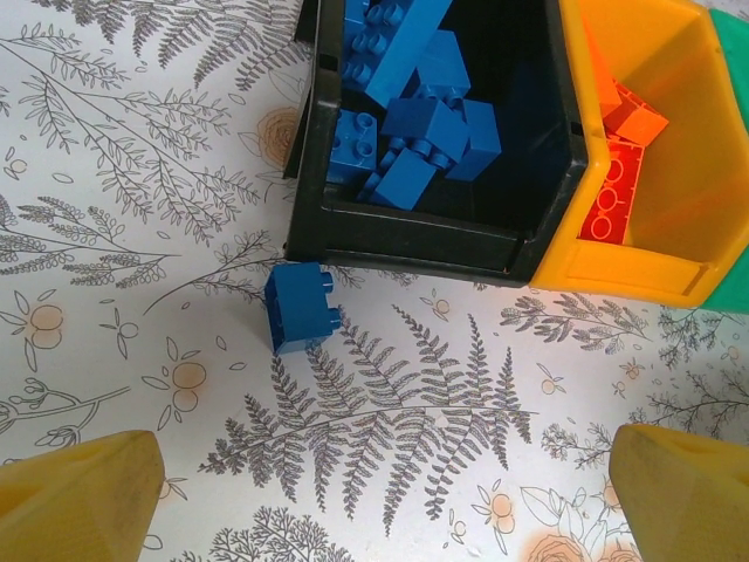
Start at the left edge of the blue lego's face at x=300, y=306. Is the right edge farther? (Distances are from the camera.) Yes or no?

Yes.

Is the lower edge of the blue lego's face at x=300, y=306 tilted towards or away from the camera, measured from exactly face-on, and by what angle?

13 degrees towards the camera.

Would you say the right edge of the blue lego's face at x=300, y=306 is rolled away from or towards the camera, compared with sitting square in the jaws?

Away from the camera.

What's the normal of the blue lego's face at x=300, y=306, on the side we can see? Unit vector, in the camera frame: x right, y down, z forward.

x=0.32, y=-0.28, z=-0.91

